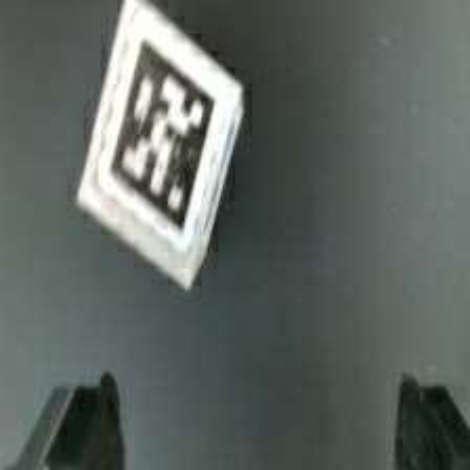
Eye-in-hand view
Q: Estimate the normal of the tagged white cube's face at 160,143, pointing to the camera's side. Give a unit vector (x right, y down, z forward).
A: (-0.04, 0.11, -0.99)
